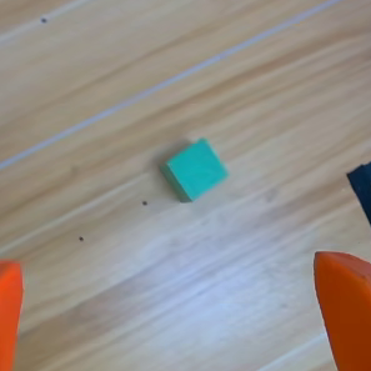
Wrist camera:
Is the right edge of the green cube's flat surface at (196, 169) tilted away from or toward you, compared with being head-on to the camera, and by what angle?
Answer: 13 deg away
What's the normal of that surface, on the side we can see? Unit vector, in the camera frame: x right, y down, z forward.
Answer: (0.21, -0.06, -0.98)
